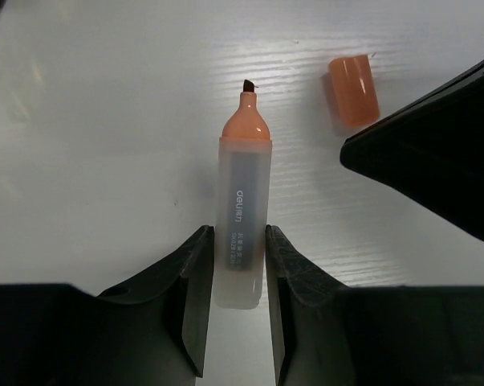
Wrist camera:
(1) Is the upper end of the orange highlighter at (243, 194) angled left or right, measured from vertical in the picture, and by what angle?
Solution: 3° right.
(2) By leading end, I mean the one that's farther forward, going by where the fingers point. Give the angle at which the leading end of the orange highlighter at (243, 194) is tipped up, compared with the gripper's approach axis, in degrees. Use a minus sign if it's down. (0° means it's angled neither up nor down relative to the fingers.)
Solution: 43
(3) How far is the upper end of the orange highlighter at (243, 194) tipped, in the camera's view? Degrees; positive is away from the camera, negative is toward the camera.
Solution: -4
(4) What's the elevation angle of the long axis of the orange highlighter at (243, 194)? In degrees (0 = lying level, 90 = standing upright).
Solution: 1°.
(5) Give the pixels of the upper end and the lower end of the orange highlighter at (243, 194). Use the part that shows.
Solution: (249, 80) and (237, 308)
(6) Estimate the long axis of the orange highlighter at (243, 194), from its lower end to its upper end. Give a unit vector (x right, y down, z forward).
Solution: (0.05, -1.00, -0.06)
